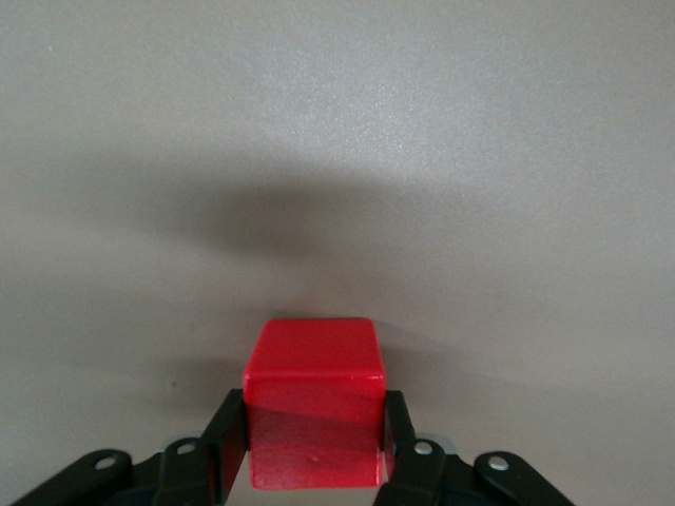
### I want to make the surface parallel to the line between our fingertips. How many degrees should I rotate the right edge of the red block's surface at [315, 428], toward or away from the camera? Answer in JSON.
{"turn": "toward", "degrees": 1}

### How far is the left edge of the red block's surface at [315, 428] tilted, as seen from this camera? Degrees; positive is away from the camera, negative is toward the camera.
3

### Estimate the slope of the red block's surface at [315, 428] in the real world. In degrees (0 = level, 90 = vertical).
1°.

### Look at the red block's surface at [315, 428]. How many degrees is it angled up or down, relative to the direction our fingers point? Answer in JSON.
{"direction": "down", "degrees": 8}

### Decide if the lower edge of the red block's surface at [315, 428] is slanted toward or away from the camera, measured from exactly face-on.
Away.

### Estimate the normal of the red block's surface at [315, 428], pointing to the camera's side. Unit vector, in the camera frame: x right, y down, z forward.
x=0.01, y=0.22, z=-0.98

